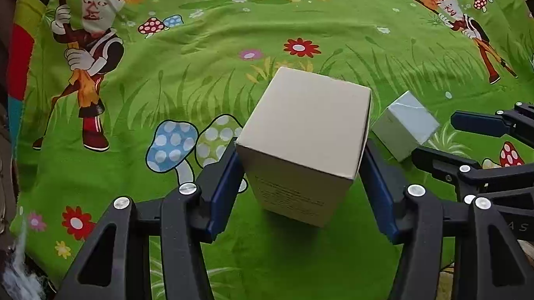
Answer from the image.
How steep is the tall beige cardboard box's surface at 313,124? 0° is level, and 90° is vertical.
6°
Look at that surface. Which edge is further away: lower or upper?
Upper
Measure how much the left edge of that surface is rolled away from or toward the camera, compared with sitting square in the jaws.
1° toward
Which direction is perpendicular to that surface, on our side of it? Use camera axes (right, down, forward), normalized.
x=-0.08, y=-0.43, z=-0.90
